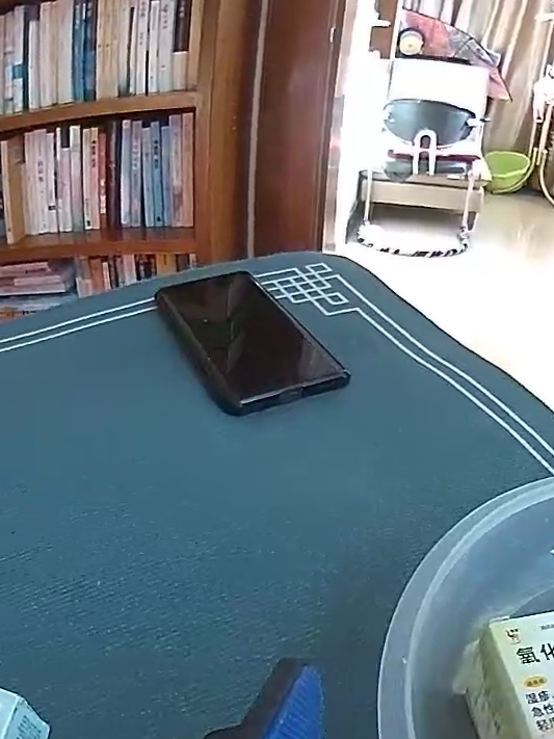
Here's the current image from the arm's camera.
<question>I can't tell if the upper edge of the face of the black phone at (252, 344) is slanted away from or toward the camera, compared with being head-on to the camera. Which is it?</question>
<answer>away</answer>
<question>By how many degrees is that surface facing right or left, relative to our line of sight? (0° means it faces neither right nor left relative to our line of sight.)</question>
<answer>1 deg left</answer>
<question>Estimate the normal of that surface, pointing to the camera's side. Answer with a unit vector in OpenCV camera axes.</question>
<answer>[0.01, -0.85, -0.53]</answer>
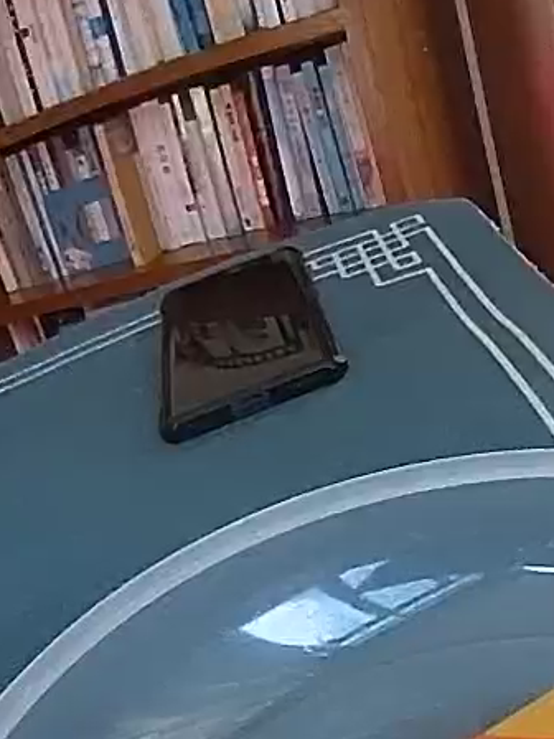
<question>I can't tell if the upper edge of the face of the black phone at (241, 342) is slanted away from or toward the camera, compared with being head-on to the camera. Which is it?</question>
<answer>away</answer>
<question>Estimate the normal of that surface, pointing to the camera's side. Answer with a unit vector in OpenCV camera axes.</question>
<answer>[-0.32, -0.86, -0.40]</answer>
